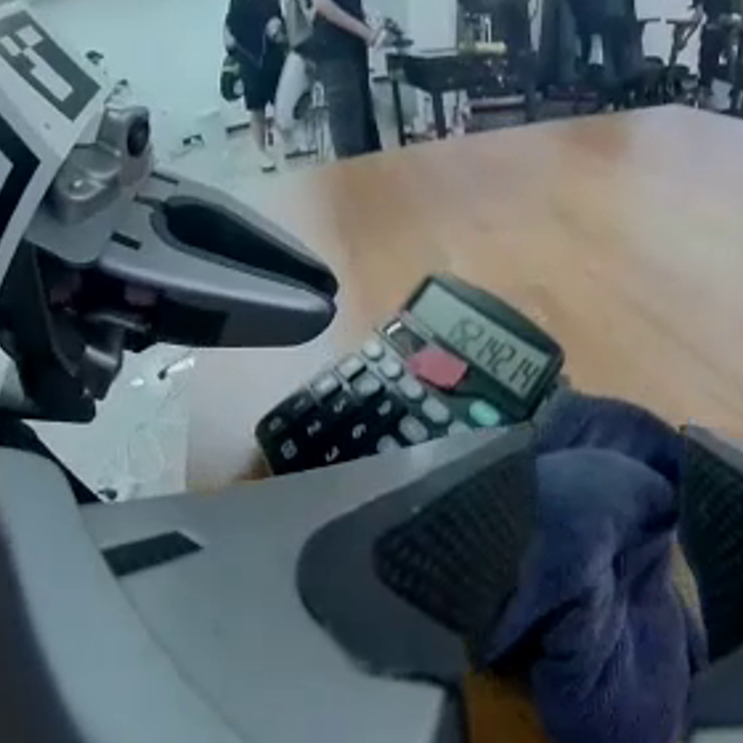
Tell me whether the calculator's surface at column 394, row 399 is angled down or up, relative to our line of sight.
up
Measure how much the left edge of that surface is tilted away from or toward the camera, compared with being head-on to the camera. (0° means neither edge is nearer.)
21° away
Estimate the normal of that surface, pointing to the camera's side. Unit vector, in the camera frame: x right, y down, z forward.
x=-0.34, y=-0.57, z=-0.75
